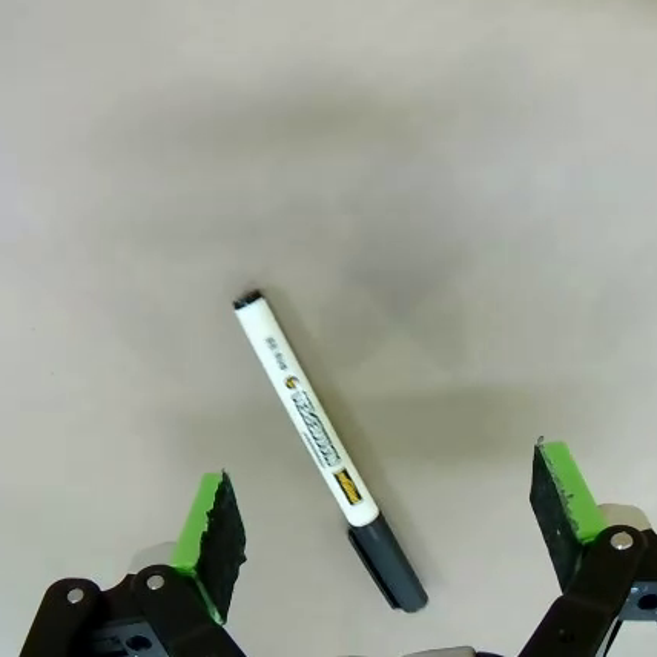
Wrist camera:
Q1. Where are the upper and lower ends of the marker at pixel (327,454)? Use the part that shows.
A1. (246,294) and (414,612)

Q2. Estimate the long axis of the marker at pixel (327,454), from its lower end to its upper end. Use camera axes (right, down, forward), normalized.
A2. [-0.42, -0.88, -0.21]

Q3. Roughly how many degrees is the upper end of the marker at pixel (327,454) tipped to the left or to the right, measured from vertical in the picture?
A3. To the left by 28 deg

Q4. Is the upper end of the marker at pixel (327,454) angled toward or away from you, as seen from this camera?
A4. Toward me

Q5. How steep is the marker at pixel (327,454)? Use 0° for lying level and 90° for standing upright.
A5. 2 deg

